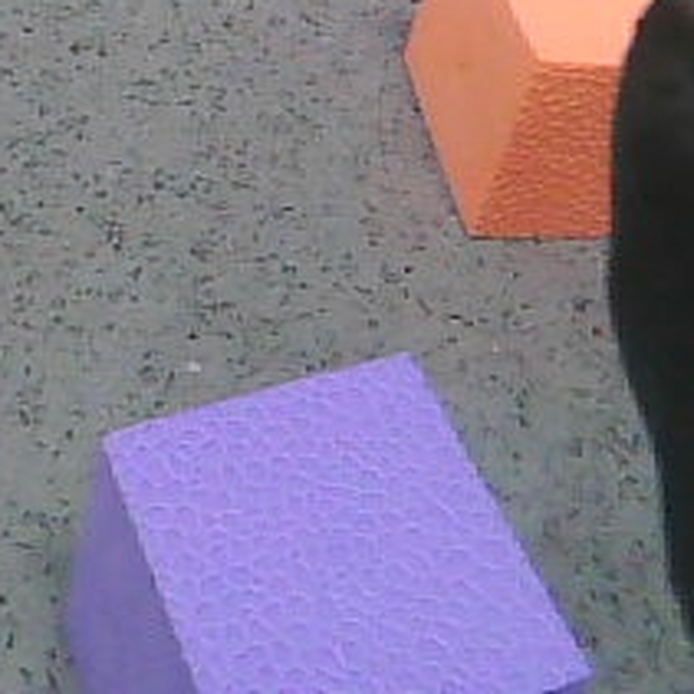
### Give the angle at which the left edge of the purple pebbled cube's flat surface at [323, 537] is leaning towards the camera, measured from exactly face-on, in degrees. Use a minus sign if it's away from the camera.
14

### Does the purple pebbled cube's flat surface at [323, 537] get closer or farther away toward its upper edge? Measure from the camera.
Farther away

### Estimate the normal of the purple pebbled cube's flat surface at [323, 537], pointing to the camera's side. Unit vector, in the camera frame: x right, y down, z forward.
[0.22, -0.59, -0.78]

